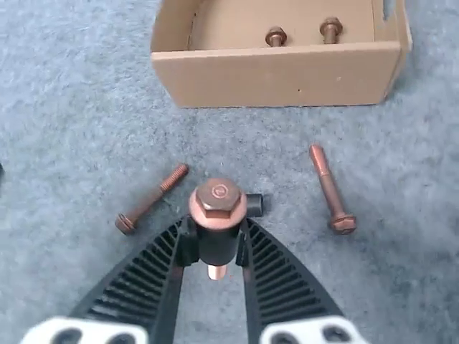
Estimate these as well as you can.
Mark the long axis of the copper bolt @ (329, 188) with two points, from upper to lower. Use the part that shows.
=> (313, 144) and (345, 234)
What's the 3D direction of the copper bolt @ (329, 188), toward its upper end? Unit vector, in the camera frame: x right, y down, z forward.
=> x=-0.14, y=-0.83, z=0.54
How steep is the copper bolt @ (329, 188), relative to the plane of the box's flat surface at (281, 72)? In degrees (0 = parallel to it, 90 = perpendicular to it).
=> 72 degrees
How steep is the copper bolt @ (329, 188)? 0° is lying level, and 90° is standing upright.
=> 7 degrees
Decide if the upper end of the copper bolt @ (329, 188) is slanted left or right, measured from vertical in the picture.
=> left
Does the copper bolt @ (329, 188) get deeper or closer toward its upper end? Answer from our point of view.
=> deeper
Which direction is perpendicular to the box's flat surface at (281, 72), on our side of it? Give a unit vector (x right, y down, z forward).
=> x=-0.13, y=0.91, z=-0.40
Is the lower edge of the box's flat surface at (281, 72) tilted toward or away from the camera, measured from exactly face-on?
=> away
